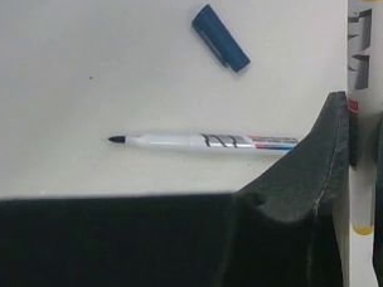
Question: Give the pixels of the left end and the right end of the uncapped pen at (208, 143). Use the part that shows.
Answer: (108, 139) and (297, 147)

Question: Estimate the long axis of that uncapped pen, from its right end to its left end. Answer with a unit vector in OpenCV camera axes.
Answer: x=-0.96, y=-0.08, z=-0.27

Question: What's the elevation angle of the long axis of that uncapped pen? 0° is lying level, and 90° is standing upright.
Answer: 1°

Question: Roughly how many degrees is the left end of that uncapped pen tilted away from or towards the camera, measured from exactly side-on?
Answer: towards by 18°

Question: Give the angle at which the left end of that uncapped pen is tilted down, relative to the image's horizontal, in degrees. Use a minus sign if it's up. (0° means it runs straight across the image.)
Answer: -2

